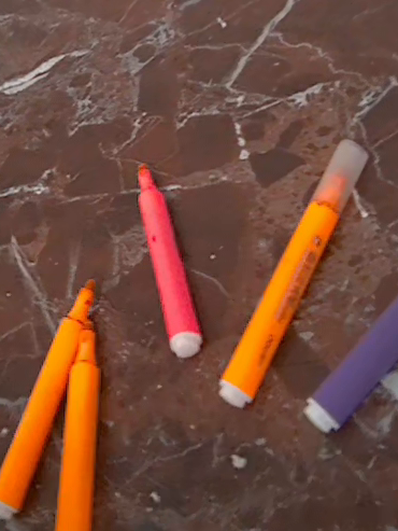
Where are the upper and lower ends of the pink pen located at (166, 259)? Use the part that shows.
(143, 164) and (189, 357)
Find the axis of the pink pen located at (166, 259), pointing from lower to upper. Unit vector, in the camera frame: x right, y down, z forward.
x=-0.21, y=-0.76, z=0.61
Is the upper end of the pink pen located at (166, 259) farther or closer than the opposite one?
Farther.
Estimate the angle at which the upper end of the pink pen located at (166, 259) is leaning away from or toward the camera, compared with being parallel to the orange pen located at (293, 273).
Away from the camera by 25 deg.
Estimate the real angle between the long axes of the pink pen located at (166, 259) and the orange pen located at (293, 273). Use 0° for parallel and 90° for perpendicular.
46 deg.
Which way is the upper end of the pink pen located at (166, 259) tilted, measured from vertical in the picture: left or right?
Left.
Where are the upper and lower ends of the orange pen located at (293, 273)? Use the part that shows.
(356, 143) and (230, 402)
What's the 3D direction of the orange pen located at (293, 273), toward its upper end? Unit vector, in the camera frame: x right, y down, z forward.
x=0.48, y=-0.84, z=0.26
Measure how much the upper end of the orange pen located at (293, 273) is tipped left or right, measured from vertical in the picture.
Right by 26 deg.
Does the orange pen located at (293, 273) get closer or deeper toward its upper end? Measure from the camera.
Deeper.
